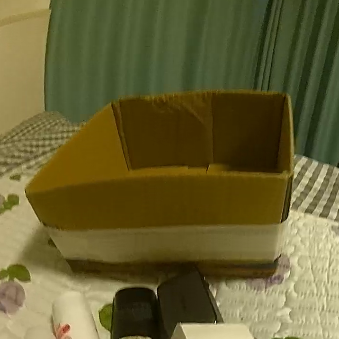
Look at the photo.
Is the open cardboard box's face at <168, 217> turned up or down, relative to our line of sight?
down
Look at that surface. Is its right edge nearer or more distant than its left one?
nearer
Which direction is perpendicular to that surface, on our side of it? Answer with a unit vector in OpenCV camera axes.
x=-0.23, y=0.54, z=-0.81
